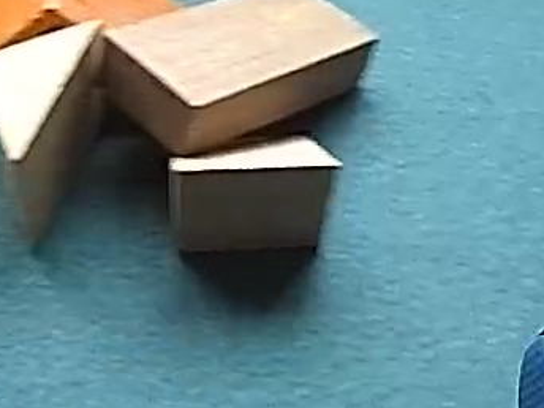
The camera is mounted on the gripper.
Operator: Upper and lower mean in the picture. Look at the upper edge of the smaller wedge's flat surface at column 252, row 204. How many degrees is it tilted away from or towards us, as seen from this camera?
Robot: towards us by 52 degrees
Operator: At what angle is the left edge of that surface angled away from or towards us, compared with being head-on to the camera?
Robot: towards us by 6 degrees
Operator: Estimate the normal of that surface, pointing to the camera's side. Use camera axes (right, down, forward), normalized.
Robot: (0.08, 0.79, -0.61)
